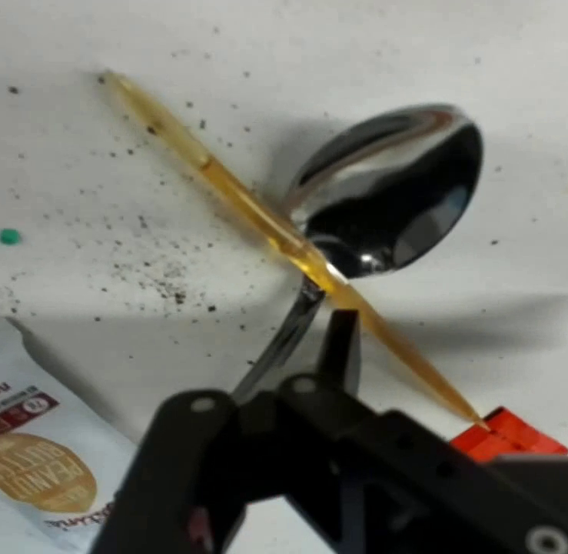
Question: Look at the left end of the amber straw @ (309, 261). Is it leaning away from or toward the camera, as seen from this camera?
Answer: toward

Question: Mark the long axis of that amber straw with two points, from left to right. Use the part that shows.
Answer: (107, 72) and (485, 427)

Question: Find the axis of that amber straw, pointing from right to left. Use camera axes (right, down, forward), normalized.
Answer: x=-0.68, y=-0.61, z=-0.40

